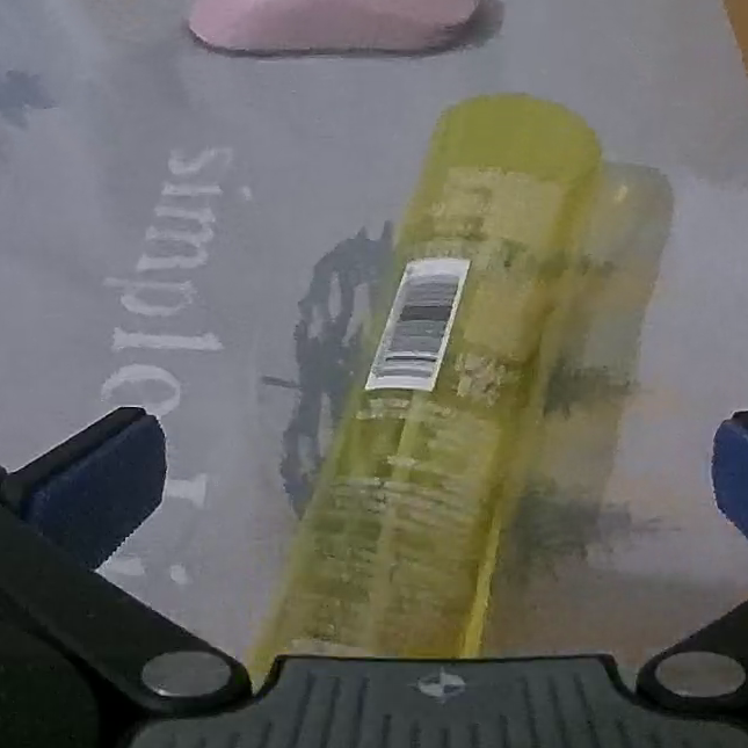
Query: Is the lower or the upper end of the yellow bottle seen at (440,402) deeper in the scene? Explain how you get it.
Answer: Ends: upper (530,96); lower (348,704)
Axis, lower to upper (right, down, forward): (0.29, -0.82, 0.49)
Result: upper
